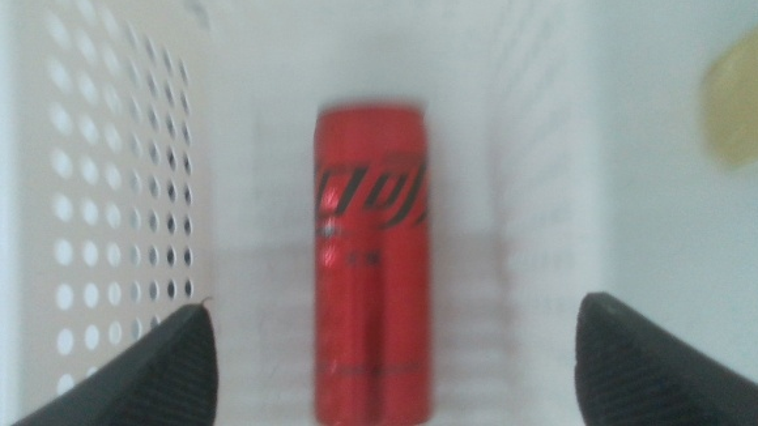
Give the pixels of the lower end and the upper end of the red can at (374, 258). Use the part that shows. (378, 425) and (370, 102)
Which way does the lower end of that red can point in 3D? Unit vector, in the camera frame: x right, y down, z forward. [0.03, 1.00, -0.05]
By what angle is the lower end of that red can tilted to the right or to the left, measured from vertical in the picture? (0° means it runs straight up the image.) Right by 1 deg
